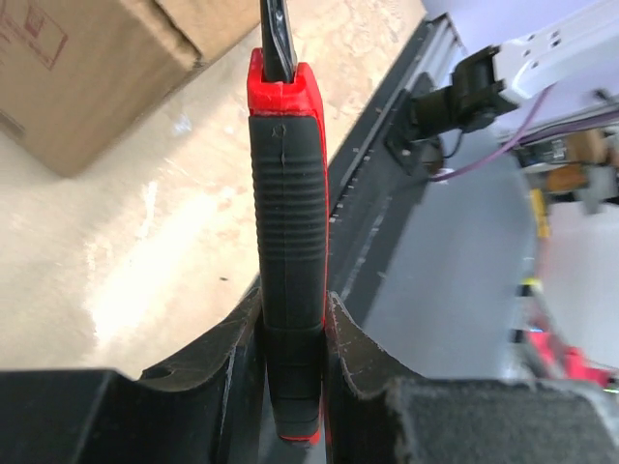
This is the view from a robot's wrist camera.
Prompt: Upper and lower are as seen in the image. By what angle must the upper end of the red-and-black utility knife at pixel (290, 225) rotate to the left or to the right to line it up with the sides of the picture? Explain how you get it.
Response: Ends: upper (281, 0); lower (299, 444)
Result: turn it right by 2°

